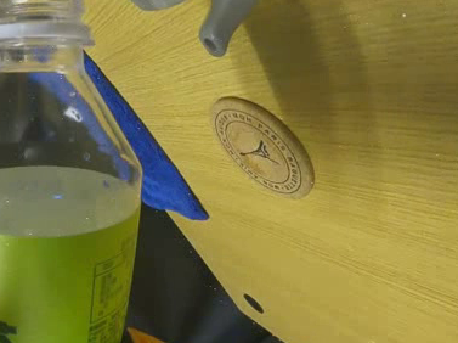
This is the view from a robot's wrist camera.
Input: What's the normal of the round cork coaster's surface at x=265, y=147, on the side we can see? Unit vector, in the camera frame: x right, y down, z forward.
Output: [-0.67, 0.65, -0.37]
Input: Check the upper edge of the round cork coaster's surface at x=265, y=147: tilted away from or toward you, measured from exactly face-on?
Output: Toward
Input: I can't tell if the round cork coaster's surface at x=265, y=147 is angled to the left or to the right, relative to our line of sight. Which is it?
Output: Left
